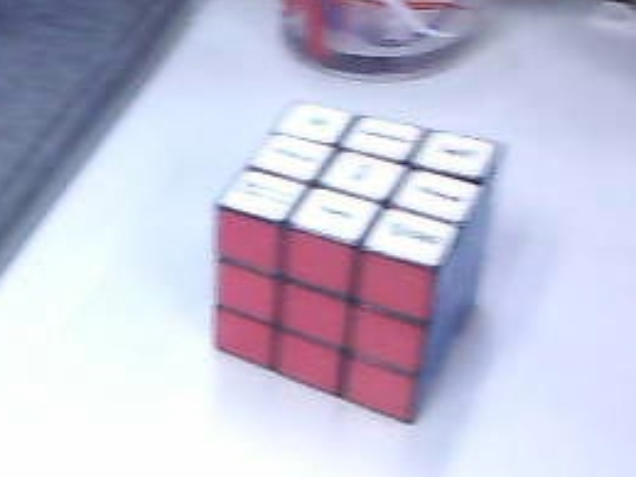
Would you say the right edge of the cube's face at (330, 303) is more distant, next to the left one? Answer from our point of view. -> no
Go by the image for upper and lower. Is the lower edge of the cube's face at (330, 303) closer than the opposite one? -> no
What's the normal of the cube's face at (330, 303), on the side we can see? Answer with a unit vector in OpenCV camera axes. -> (-0.35, 0.59, -0.73)
